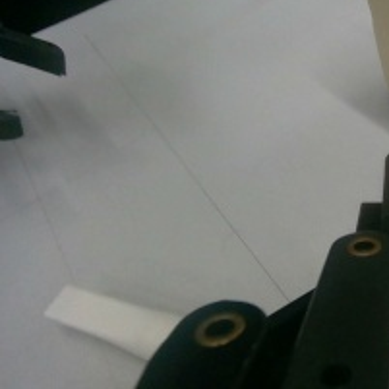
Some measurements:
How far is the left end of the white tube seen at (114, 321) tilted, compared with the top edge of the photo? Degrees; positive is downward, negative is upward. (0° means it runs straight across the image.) -20
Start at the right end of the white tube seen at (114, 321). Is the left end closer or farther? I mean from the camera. Farther.
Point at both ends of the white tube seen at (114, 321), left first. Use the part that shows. (55, 299) and (168, 341)
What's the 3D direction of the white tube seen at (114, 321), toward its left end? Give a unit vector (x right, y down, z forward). x=-0.71, y=-0.20, z=0.67
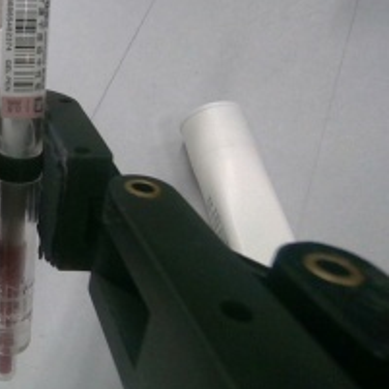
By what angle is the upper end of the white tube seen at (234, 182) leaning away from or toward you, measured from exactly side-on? Away from me by 25°.
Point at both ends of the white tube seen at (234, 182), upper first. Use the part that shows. (204, 105) and (266, 264)
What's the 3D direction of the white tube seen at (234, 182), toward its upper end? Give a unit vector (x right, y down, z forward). x=-0.25, y=-0.88, z=0.40
